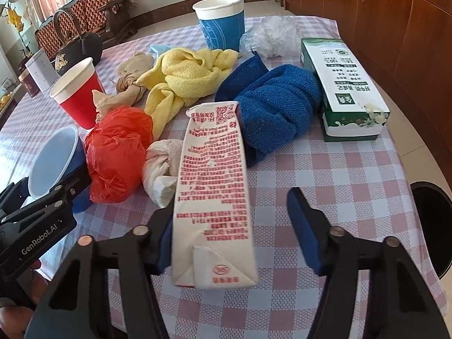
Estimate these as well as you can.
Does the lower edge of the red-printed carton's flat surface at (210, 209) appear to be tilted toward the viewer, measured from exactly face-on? yep
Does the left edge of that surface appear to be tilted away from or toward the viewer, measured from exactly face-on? away
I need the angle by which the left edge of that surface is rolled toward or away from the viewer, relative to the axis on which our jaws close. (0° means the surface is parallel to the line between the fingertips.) 6° away
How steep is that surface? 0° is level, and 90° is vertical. 3°
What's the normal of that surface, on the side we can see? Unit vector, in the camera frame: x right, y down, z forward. x=-0.14, y=-0.51, z=-0.85
